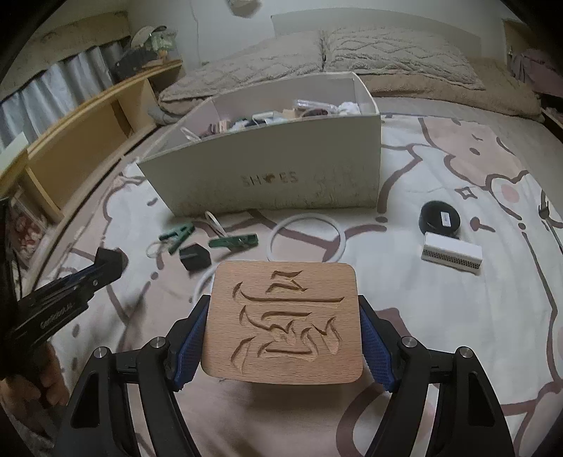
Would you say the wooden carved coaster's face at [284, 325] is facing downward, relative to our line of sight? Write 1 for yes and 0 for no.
0
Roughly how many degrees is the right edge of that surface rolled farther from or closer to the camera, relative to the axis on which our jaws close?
closer by 3°
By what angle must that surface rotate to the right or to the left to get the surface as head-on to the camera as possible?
turn it right by 3°
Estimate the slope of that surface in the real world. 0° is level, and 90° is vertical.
11°
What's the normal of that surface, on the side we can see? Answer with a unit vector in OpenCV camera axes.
x=-0.05, y=-0.62, z=-0.78
